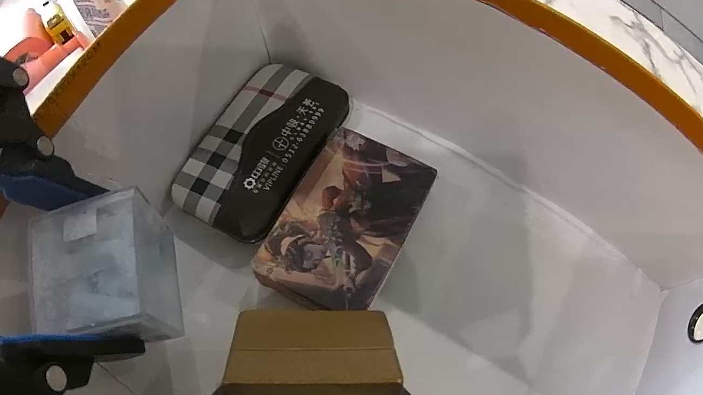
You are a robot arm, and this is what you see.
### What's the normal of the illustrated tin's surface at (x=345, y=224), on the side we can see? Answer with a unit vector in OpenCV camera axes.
[0.01, -0.43, -0.90]

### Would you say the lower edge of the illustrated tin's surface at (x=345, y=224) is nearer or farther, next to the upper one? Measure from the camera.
nearer

